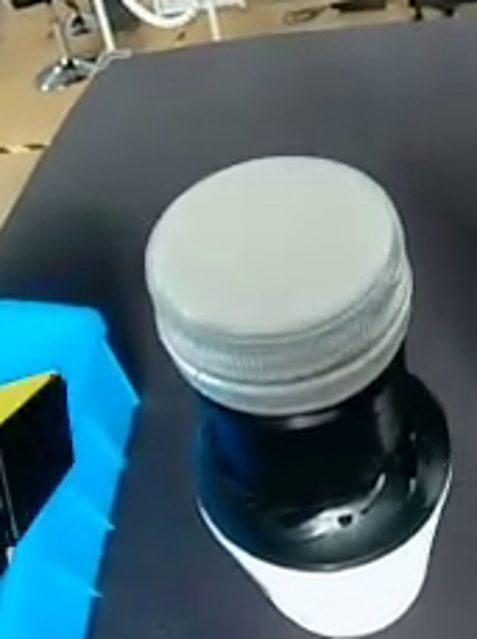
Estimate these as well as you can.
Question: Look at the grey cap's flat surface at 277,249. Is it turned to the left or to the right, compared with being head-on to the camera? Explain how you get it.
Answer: Normal (right, down, forward): x=-0.21, y=-0.55, z=-0.81
Result: left

